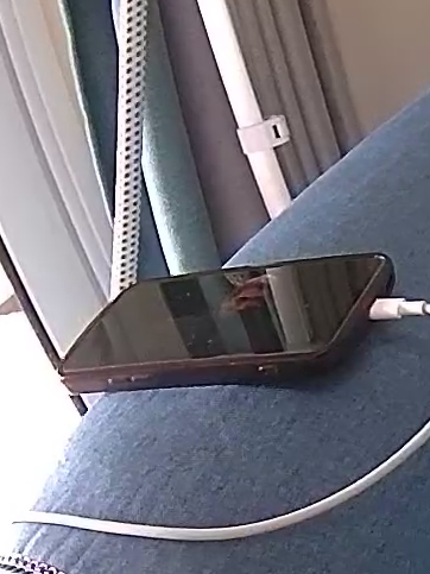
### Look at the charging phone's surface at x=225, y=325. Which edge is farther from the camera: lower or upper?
The upper edge.

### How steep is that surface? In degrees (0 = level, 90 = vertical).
2 degrees.

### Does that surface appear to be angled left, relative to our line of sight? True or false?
True.

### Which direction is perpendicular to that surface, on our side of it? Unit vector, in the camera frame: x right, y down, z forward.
x=-0.37, y=-0.83, z=-0.42

